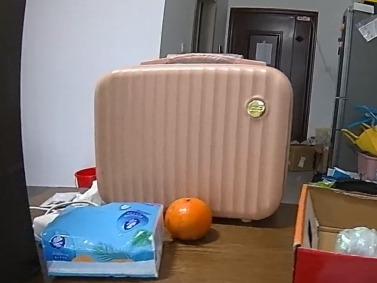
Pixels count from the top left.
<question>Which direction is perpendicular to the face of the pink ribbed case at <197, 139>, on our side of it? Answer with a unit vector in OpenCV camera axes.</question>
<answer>[-0.26, 0.13, -0.96]</answer>
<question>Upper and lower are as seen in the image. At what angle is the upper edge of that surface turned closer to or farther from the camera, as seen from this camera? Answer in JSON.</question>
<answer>{"direction": "closer", "degrees": 7}</answer>
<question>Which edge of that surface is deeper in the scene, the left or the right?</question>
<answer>left</answer>
